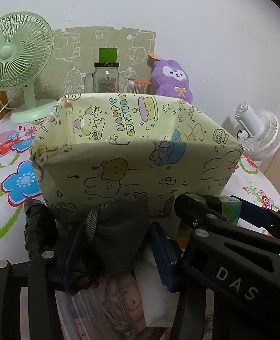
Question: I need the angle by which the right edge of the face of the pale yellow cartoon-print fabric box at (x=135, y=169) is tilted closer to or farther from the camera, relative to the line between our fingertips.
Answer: Farther by 9 deg.

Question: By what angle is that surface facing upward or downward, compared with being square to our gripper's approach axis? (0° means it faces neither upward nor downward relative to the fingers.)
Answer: Down by 30 deg.

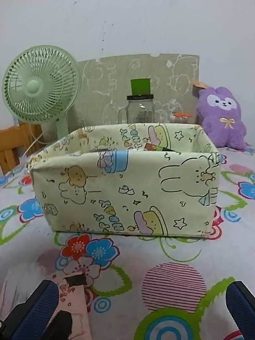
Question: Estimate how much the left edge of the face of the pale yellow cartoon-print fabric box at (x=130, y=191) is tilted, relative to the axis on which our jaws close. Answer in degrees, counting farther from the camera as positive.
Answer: 7

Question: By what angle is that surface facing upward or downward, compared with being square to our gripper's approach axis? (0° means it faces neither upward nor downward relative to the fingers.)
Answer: Down by 25 deg.

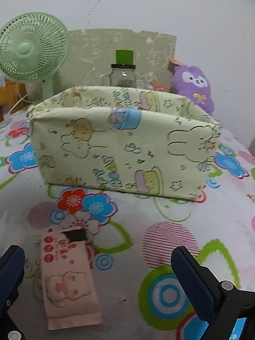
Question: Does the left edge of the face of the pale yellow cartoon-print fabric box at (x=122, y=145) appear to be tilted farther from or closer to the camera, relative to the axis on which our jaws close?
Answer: Farther.

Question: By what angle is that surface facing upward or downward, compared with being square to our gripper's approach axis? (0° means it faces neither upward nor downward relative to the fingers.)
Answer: Down by 30 deg.

